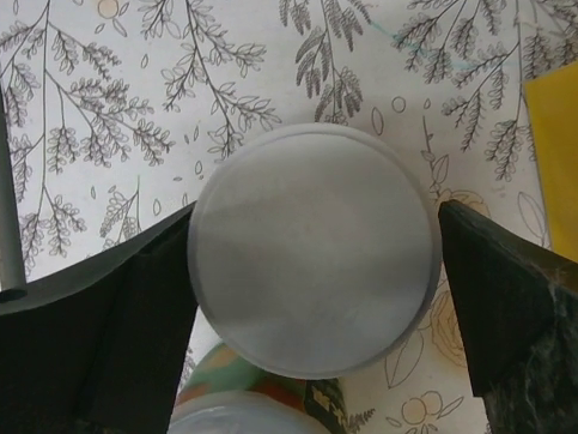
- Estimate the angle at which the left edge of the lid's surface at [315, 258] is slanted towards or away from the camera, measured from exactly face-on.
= away from the camera by 2 degrees
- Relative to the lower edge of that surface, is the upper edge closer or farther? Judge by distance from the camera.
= closer
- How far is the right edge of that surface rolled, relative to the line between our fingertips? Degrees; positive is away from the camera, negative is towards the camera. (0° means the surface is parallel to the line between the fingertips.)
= 1
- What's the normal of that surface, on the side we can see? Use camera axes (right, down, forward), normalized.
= x=-0.08, y=0.19, z=-0.98
